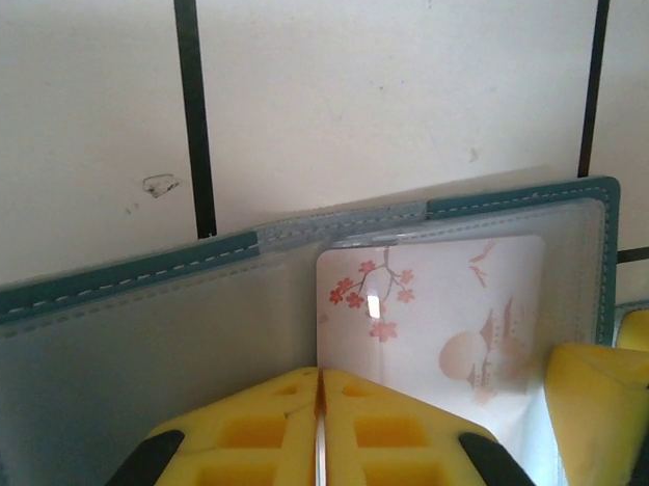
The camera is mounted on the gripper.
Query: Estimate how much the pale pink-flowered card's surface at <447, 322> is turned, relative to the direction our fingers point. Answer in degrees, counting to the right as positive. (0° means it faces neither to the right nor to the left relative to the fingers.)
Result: 21
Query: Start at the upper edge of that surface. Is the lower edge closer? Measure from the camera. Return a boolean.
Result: false
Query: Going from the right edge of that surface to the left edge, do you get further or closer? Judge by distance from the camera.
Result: closer
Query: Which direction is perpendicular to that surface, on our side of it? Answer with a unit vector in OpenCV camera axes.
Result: x=0.36, y=0.13, z=-0.92
